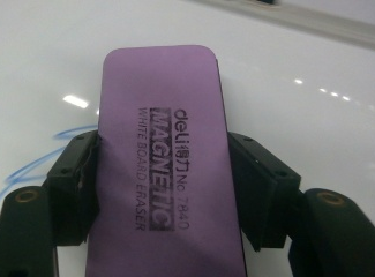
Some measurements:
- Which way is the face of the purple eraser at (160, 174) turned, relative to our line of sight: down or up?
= Up.
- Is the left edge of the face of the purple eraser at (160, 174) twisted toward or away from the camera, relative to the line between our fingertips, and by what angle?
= 5° away from the camera.
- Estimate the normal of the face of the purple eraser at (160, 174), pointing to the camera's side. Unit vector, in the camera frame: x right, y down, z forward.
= (0.11, -0.33, -0.94)
